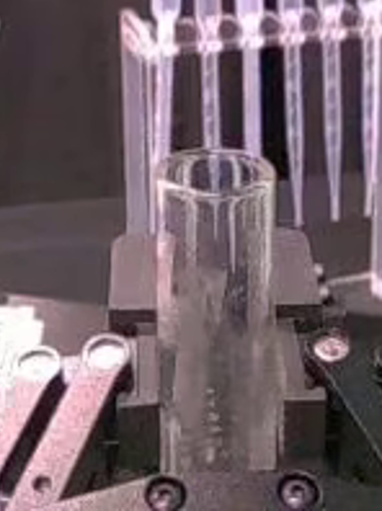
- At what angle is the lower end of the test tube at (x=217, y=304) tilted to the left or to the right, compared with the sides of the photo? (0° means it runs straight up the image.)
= 0°
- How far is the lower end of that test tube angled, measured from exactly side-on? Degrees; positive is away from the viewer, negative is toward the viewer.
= 13
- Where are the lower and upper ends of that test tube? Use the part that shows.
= (x=218, y=475) and (x=217, y=150)
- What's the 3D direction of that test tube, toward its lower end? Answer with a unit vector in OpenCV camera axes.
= (-0.01, 0.98, 0.19)
